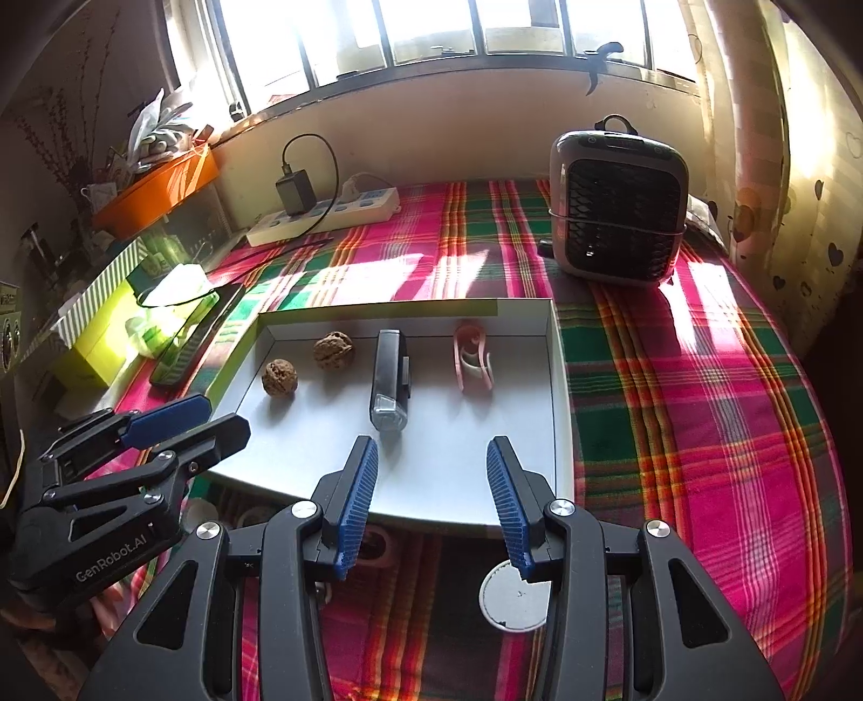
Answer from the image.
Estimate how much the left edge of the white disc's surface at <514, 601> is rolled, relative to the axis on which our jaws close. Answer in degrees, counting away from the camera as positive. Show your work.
Normal (right, down, forward): (-0.18, -0.68, -0.72)
Line between the fingertips: (1.00, 0.00, 0.01)
Result: 11
